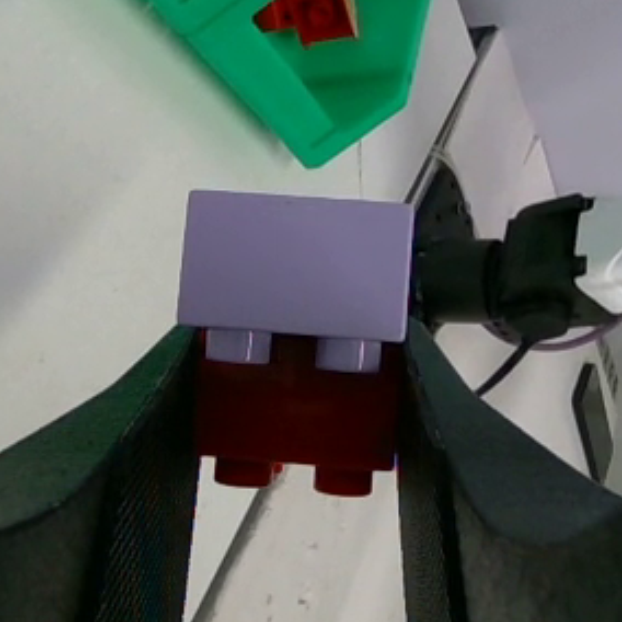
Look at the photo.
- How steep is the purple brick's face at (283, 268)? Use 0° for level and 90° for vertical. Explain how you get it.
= Normal (right, down, forward): [-0.02, 0.09, -1.00]
Up: [0.83, 0.01, -0.56]
Result: 57 deg
